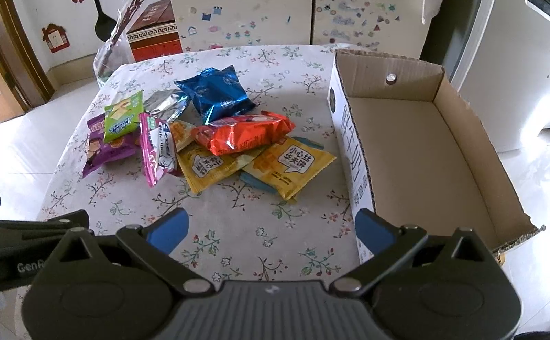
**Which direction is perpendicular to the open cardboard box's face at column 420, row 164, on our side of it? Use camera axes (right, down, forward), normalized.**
[-0.03, -0.55, -0.84]

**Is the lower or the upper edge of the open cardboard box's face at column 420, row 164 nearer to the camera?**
The lower edge

